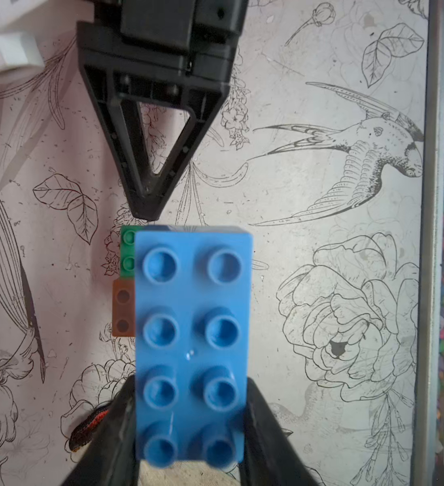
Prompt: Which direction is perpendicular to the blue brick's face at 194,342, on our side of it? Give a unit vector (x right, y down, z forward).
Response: [0.10, 0.11, -0.99]

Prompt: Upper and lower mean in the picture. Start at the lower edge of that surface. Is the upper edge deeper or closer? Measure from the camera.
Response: Closer

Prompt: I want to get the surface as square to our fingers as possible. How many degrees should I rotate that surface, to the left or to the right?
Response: Turn it right by 1 degree

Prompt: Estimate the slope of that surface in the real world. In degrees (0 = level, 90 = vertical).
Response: 6 degrees

